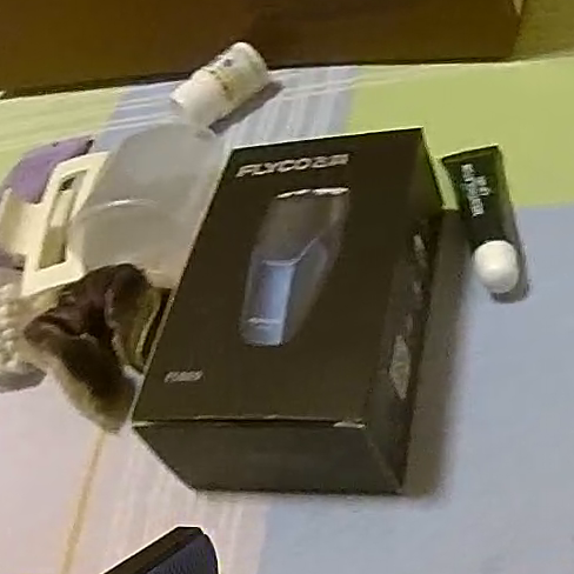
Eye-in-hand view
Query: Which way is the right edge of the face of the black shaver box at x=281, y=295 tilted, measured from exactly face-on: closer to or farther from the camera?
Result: Closer
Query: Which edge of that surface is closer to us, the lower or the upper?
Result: Lower
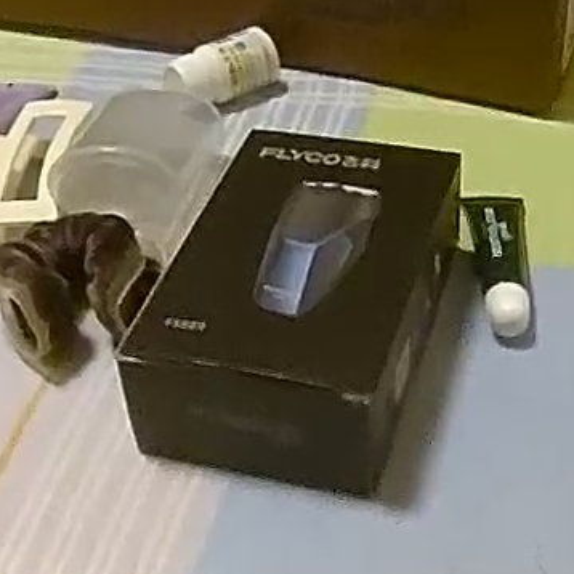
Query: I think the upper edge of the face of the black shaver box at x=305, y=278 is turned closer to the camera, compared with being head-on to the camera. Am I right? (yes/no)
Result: No
